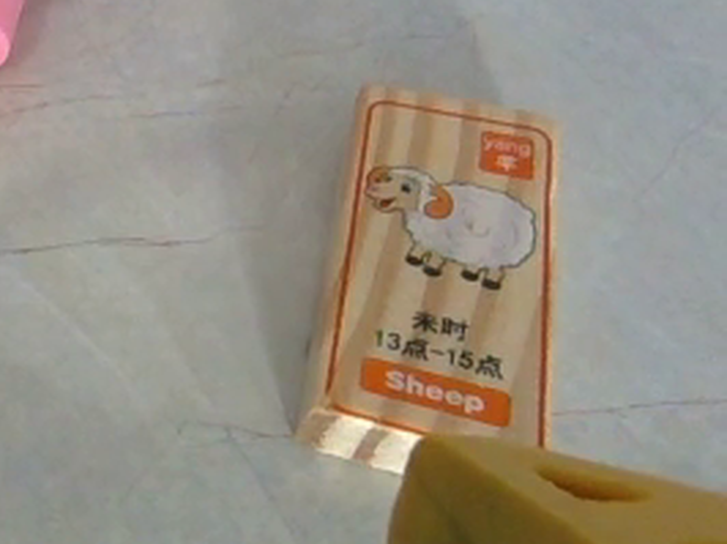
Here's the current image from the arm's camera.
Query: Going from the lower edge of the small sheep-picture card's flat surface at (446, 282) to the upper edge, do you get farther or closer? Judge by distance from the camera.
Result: farther
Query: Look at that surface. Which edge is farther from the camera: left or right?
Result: right
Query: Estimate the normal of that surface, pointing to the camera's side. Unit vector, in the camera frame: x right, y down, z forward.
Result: (0.16, -0.50, -0.85)
